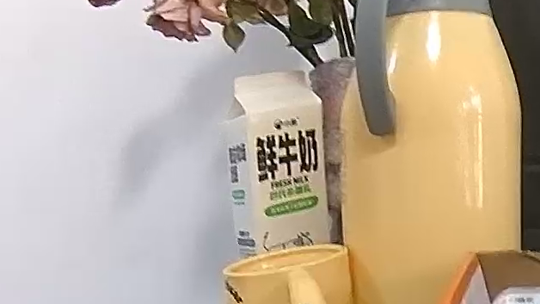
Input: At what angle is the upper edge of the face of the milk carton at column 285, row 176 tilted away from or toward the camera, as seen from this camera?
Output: Away from the camera by 3°
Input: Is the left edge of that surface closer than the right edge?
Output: Yes
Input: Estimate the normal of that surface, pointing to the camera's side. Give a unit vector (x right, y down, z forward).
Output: [0.28, -0.08, -0.96]
